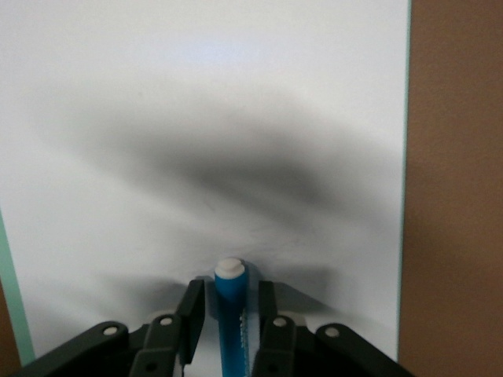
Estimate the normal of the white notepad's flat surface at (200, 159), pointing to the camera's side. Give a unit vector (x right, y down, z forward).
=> (-0.06, 0.20, -0.98)
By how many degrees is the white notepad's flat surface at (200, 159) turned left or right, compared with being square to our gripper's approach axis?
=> 4 deg left
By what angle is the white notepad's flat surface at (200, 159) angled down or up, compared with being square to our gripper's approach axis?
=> 5 deg down
